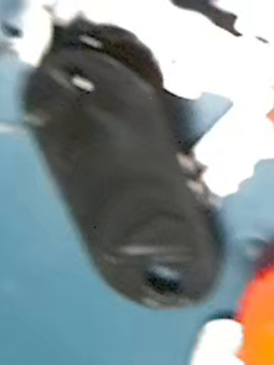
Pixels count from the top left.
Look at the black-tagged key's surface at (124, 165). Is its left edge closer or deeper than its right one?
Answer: Deeper
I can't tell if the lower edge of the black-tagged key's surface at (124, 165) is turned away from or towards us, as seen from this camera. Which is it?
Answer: Away from us
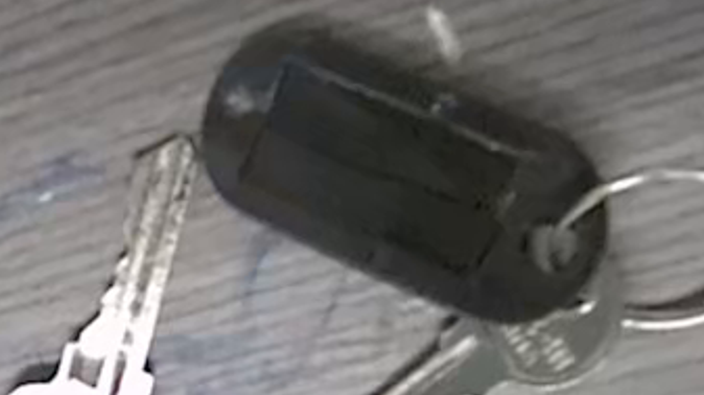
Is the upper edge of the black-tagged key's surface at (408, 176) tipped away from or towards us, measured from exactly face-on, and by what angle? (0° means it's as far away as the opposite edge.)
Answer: 2 deg away from us
